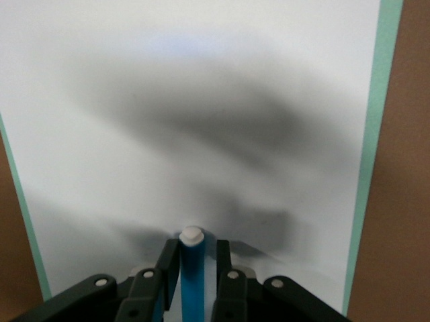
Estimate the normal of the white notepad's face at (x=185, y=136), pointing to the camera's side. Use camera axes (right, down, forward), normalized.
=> x=-0.11, y=0.28, z=-0.95
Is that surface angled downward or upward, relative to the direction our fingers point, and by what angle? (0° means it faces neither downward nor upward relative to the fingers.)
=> Down by 10°
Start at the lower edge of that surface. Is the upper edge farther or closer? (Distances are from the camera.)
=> Closer
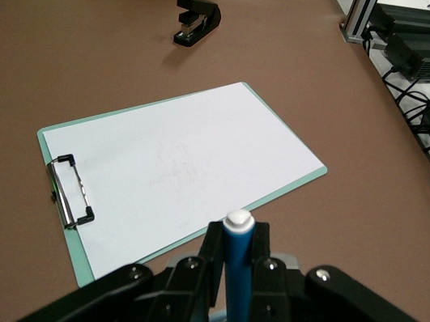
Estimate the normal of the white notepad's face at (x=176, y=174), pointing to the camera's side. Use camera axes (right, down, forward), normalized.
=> x=0.09, y=-0.65, z=-0.75
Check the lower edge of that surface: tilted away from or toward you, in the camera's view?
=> Toward
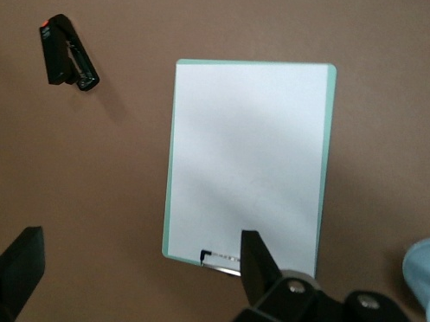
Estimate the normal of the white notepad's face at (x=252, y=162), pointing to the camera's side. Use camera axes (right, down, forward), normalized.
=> x=-0.23, y=0.14, z=-0.96
